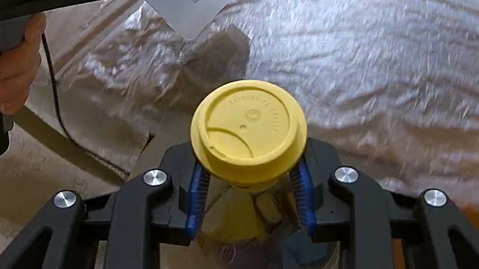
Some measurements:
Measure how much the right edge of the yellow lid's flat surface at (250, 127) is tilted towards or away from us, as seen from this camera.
Towards us by 2°

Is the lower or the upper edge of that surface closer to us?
The lower edge

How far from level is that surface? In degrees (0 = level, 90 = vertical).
15°

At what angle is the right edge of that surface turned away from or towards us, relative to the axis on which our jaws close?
Towards us by 2°

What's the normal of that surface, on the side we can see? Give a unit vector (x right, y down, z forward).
x=-0.06, y=-0.41, z=-0.91

